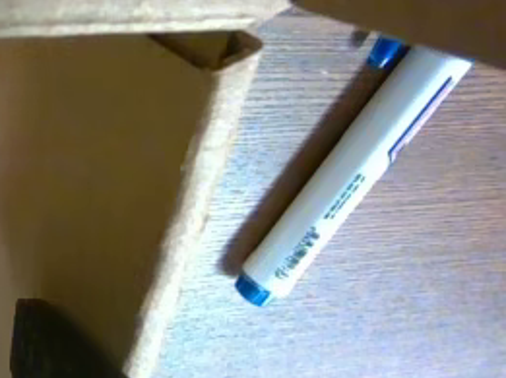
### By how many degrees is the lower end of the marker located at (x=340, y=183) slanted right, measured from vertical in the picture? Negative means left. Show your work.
Ends: lower (x=250, y=302); upper (x=441, y=51)
Result: -37

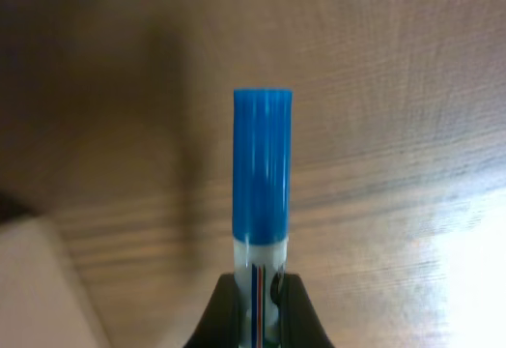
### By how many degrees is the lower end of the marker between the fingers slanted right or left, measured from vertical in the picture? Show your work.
Ends: lower (x=256, y=347); upper (x=266, y=88)
Result: left by 2 degrees

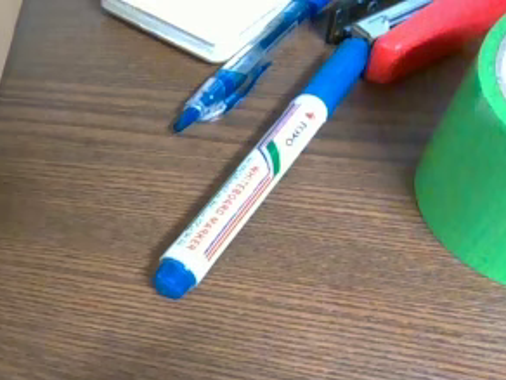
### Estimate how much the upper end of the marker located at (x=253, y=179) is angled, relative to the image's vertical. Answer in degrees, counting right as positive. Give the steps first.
Ends: upper (x=366, y=41); lower (x=159, y=293)
Result: 39

